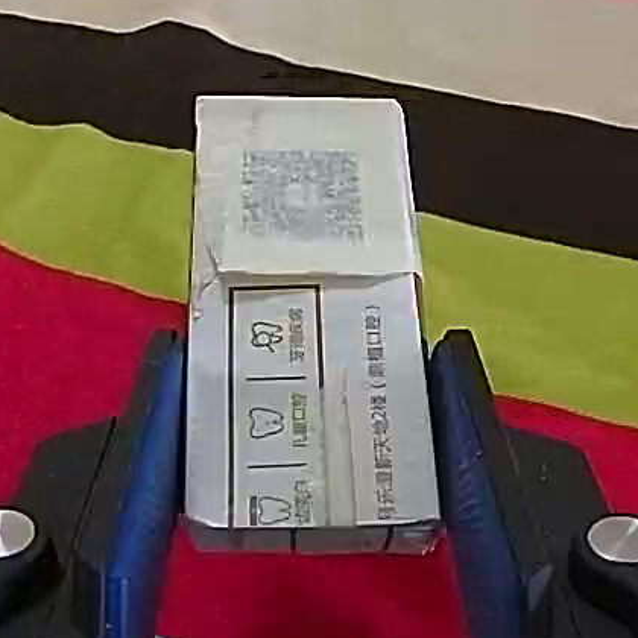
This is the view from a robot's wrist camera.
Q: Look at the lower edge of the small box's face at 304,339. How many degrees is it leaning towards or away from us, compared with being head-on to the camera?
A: 28 deg towards us
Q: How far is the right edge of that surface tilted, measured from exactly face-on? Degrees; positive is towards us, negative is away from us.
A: 0
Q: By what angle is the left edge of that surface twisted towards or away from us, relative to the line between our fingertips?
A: 0 deg
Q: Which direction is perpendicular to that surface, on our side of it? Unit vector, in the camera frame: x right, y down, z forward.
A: (0.01, -0.49, -0.87)
